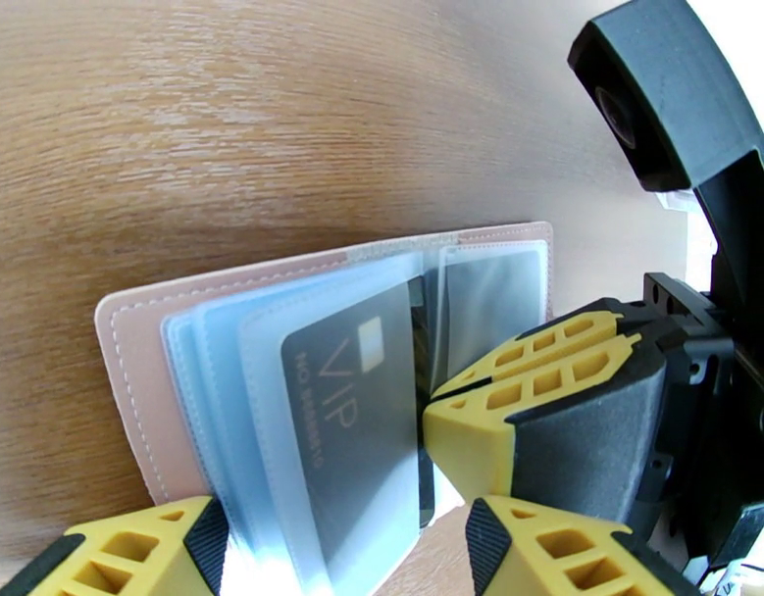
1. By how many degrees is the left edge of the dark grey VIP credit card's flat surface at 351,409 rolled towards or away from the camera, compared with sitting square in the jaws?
43° towards.
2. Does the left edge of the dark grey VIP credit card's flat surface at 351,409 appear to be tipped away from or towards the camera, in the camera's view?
Towards.
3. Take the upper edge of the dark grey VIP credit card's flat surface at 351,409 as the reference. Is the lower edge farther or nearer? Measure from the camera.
Farther.
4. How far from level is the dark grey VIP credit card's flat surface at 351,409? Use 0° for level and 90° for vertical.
10°.
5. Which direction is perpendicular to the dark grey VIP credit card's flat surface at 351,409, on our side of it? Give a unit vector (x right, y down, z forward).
[0.74, 0.09, -0.67]
